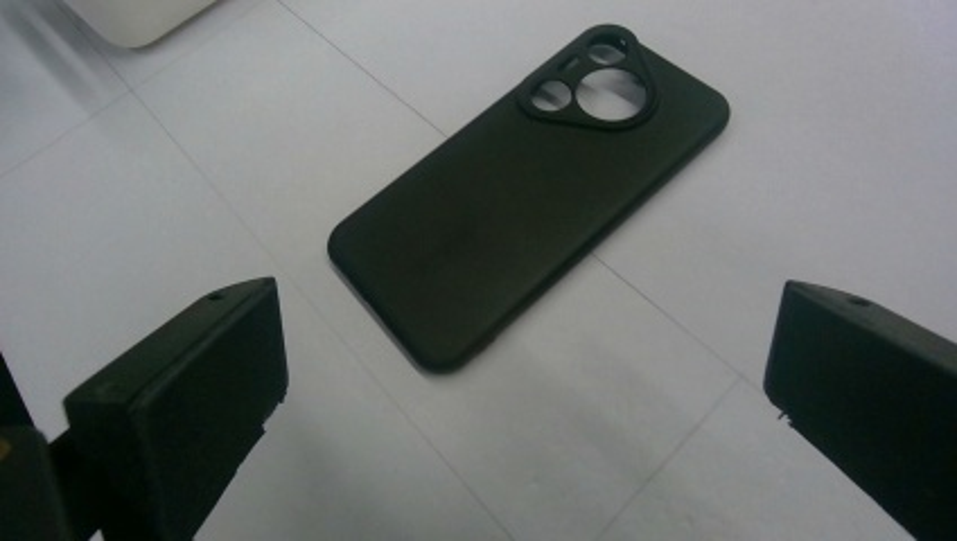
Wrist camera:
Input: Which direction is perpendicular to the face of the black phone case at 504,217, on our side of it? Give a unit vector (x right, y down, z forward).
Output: (-0.11, -0.39, -0.92)
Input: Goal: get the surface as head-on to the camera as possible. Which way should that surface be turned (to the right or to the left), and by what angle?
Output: Turn it 4 degrees right.
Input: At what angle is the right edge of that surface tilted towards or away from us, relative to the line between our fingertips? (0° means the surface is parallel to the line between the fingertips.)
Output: 7 degrees towards.
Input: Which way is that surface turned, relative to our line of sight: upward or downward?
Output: Up.
